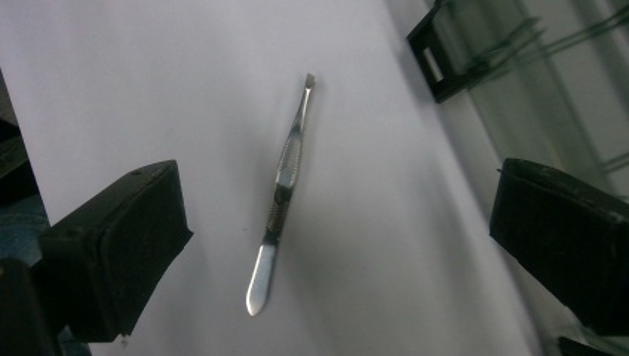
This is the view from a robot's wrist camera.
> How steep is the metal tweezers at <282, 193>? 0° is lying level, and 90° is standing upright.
0°.
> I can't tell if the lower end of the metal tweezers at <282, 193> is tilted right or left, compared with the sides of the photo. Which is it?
Left.
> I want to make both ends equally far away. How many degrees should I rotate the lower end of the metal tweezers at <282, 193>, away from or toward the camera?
0°.
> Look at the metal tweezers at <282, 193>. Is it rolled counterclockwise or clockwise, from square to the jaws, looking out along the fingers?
Clockwise.
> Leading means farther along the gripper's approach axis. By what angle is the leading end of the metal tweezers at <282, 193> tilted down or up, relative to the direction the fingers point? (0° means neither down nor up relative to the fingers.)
Up by 68°.
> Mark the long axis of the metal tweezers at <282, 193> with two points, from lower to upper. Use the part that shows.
<252, 315> and <310, 77>
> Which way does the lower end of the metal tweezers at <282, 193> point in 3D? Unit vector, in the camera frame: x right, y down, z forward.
(-0.23, 0.97, -0.07)
